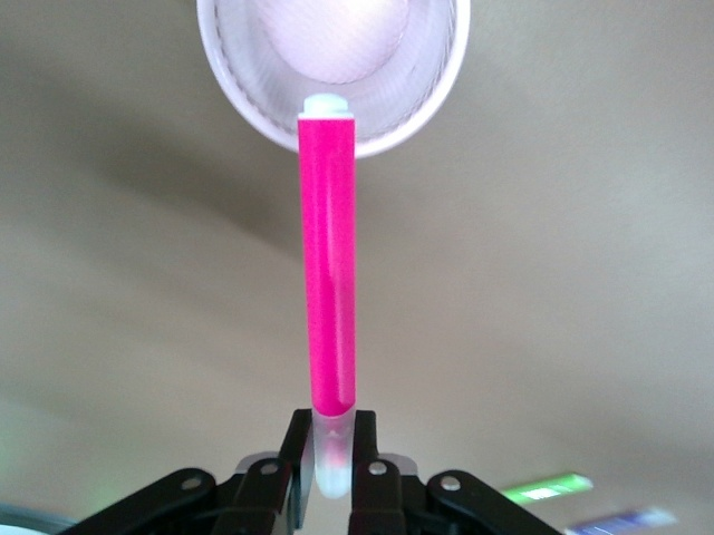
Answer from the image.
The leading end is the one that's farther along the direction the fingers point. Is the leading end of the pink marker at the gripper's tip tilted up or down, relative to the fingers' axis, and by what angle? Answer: 73° down
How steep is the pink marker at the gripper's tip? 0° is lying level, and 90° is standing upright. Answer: 16°
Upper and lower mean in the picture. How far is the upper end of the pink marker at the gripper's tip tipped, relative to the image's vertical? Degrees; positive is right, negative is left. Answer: -2
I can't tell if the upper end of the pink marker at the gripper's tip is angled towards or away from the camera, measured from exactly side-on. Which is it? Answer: towards
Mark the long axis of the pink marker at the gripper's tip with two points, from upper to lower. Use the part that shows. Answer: <325, 95> and <336, 496>
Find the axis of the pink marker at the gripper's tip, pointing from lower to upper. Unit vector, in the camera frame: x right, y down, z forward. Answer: [0.00, -0.93, -0.36]
